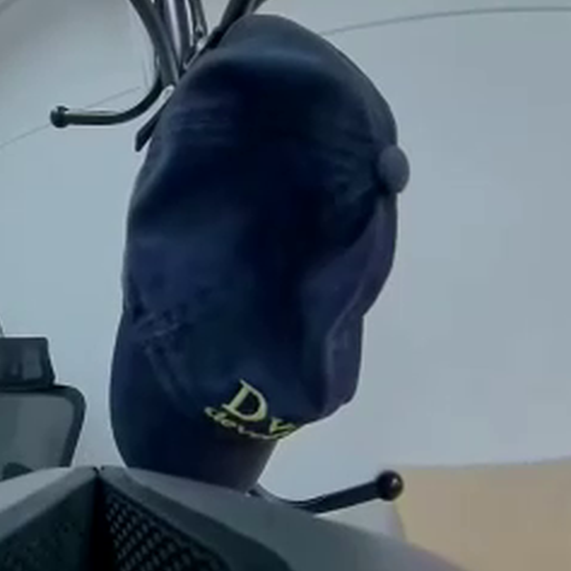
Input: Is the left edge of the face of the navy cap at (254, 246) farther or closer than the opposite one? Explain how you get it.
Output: Normal (right, down, forward): [-0.13, 0.18, -0.98]
Result: farther
